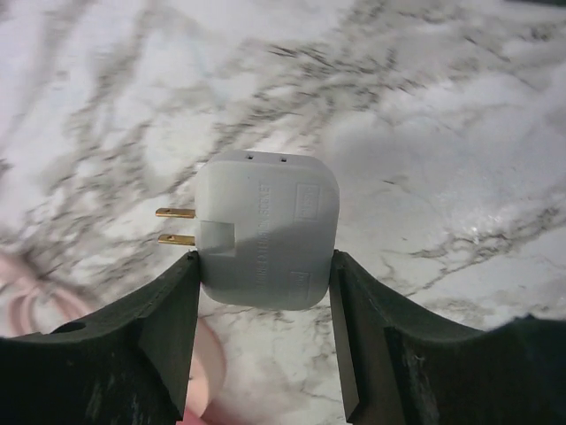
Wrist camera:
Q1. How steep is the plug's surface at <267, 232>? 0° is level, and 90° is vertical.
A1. 15°.

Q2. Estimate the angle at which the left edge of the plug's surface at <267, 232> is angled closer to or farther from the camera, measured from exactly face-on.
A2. Farther by 7°.

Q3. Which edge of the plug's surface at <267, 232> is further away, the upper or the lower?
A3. Lower.

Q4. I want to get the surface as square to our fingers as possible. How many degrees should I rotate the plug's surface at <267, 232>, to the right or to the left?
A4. Turn it right by 4°.

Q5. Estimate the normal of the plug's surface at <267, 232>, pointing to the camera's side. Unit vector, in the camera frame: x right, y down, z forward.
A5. x=-0.08, y=0.36, z=-0.93

